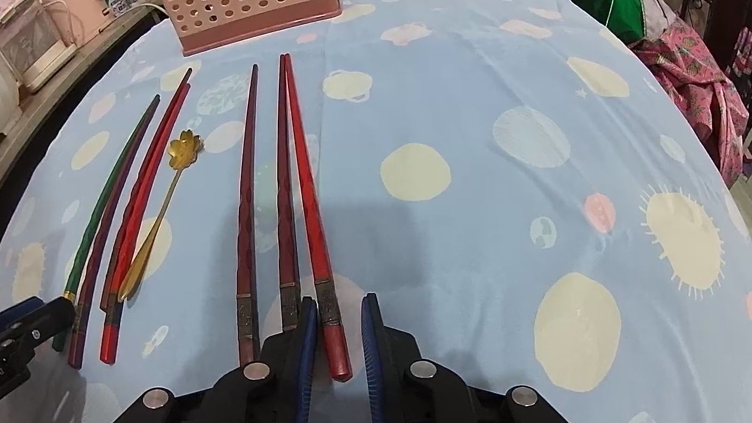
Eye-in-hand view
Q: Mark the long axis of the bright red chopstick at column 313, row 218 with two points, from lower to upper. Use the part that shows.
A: column 344, row 382 and column 286, row 54
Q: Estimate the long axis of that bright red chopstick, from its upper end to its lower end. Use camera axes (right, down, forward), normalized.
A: [0.25, 0.78, -0.58]
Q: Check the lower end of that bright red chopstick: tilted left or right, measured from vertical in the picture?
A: right
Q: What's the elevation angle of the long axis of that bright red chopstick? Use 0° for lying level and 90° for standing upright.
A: 0°
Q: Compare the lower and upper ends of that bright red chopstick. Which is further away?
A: upper
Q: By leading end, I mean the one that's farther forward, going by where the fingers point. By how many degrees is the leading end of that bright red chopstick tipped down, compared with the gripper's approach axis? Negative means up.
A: -40
